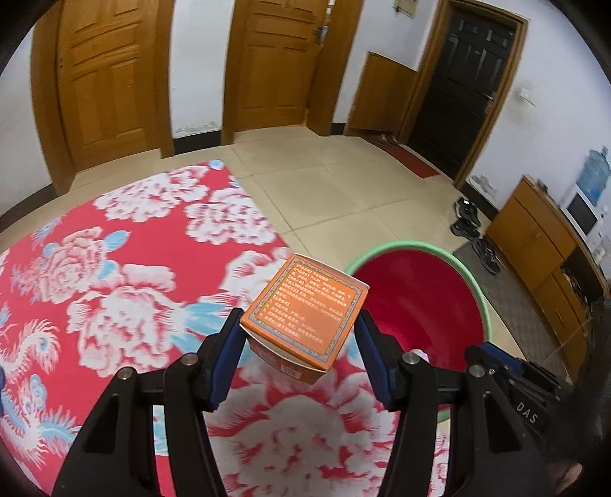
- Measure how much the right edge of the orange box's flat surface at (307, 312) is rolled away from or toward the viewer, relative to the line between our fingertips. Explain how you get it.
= Normal (right, down, forward): x=0.09, y=-0.62, z=-0.78
Line between the fingertips: x=1.00, y=0.01, z=0.02
Result: away from the viewer by 4°
